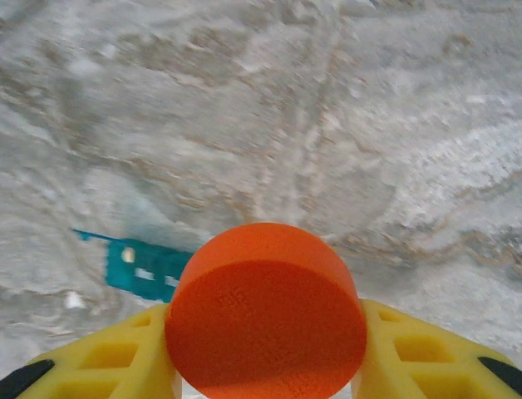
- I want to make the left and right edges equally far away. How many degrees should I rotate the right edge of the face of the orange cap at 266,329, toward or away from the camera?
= Turn it away from the camera by 3°
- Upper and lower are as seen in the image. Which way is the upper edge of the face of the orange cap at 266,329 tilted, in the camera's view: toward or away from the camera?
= Toward the camera
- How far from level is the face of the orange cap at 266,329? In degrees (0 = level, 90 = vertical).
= 22°
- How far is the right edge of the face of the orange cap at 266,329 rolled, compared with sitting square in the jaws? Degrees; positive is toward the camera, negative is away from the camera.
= 3
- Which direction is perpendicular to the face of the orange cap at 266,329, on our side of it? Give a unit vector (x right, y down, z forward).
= [-0.05, 0.34, -0.94]
